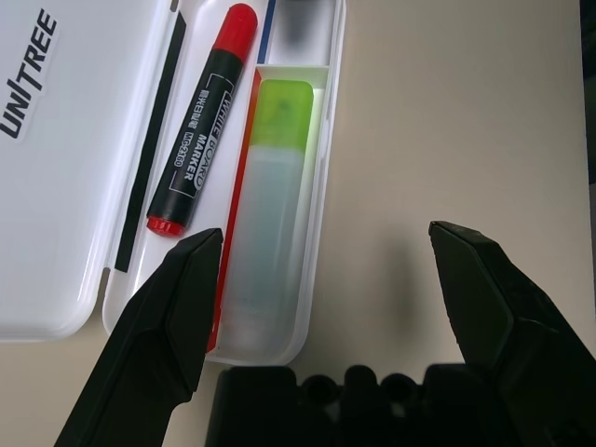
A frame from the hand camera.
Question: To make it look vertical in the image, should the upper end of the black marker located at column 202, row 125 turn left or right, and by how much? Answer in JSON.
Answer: {"turn": "left", "degrees": 20}

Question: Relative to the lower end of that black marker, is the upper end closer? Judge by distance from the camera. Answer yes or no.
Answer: No.

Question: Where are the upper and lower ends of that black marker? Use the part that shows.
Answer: column 247, row 5 and column 163, row 235

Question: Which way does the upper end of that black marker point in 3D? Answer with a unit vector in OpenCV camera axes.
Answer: [0.25, -0.94, 0.25]

